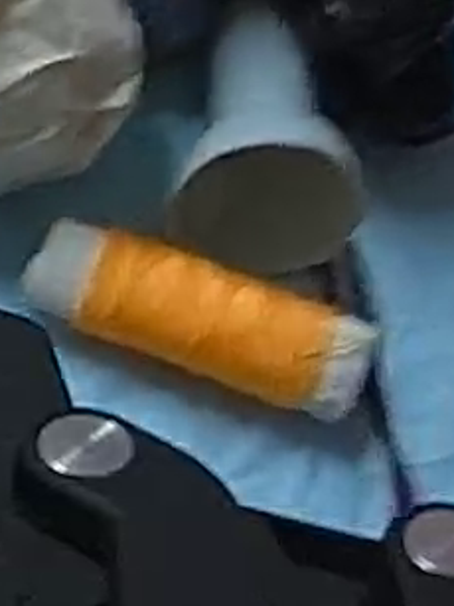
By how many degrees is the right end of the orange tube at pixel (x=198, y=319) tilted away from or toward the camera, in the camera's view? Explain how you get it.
Ends: right (x=365, y=380); left (x=31, y=255)
Axis, left to right (right, down, forward): [0.92, 0.36, 0.13]
Result: 7 degrees away
